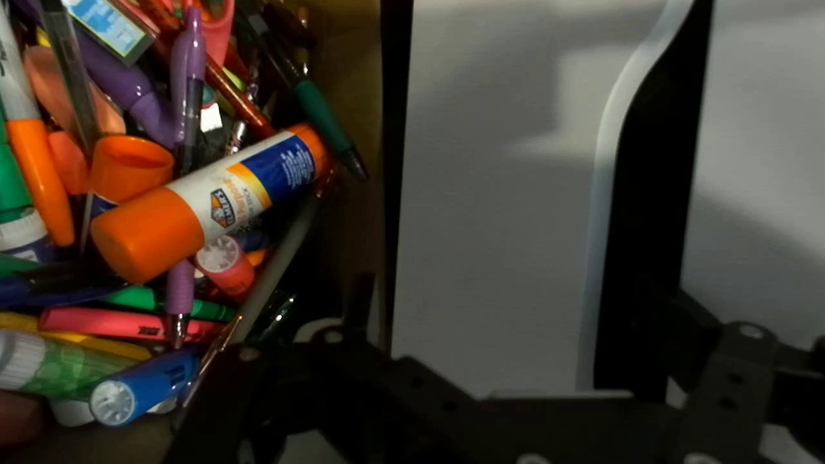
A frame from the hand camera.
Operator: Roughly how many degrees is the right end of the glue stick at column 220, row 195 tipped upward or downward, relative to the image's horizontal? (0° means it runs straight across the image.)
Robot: Up by 29 deg
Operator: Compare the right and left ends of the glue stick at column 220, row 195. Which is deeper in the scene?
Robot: Right
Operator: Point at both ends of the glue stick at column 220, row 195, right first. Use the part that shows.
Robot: column 320, row 138 and column 105, row 260
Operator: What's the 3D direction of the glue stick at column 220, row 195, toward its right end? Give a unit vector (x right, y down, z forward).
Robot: [0.55, -0.51, 0.66]
